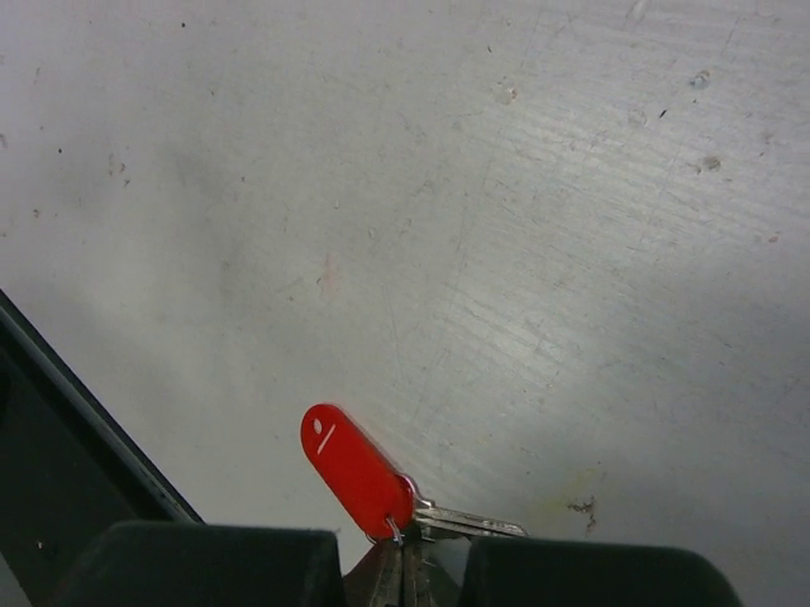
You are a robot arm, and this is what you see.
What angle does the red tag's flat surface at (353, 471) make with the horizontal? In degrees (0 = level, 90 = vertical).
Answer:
5 degrees
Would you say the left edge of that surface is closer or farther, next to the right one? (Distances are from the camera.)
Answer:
farther
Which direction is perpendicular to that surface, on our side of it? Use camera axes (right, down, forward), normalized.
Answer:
(-0.60, 0.02, -0.80)
